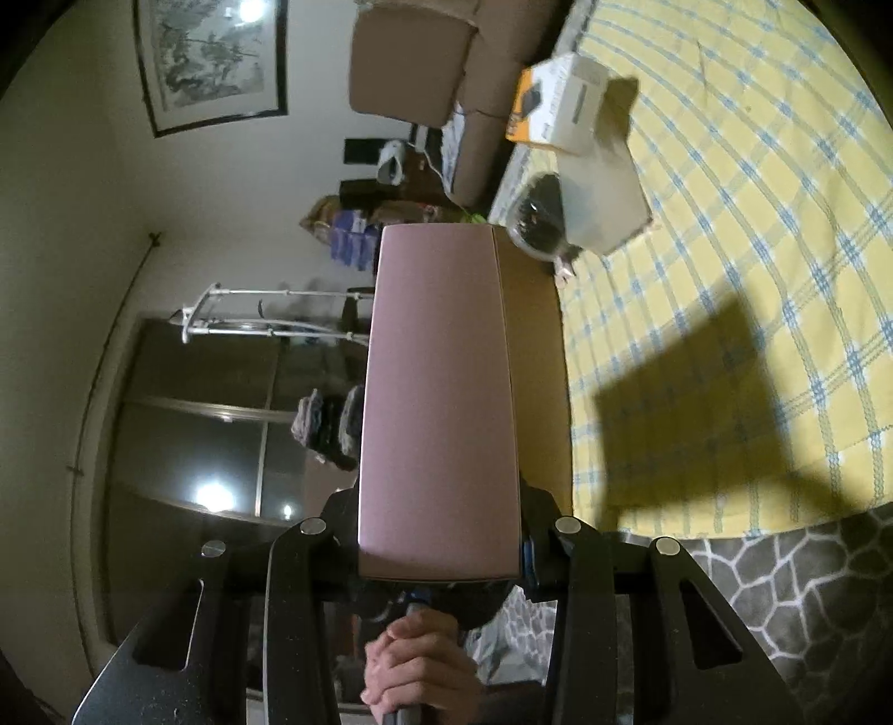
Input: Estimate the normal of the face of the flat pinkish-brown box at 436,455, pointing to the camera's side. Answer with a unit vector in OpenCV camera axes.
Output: (-0.02, -0.47, -0.88)
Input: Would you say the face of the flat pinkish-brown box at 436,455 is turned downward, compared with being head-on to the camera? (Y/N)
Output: N
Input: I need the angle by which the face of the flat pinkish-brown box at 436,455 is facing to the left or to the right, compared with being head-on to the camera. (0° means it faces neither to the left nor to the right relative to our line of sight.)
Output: 2 degrees left
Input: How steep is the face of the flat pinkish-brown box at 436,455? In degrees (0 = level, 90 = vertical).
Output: 77 degrees
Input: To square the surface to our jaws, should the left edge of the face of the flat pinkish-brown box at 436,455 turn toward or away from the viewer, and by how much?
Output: turn it 2 degrees toward the viewer
